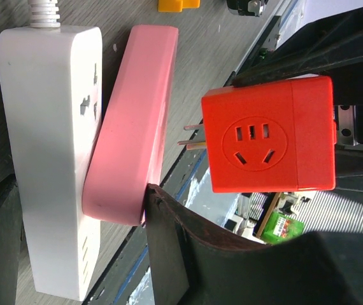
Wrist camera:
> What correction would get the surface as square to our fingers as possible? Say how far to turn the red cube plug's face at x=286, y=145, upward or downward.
Turn it down by 32°.
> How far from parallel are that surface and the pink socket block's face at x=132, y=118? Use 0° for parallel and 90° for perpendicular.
47°.
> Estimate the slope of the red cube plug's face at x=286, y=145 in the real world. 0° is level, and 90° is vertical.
75°.
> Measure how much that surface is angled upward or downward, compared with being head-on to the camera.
Down by 15°.
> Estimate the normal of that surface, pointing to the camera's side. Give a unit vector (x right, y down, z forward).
x=-0.18, y=0.27, z=-0.95
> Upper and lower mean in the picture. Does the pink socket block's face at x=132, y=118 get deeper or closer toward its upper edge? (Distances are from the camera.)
Deeper.
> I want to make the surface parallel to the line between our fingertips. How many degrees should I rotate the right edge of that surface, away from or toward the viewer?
Turn it away from the viewer by 7°.
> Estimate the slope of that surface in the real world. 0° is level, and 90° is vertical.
72°.
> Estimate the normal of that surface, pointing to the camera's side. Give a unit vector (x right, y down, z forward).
x=0.16, y=-0.45, z=-0.88
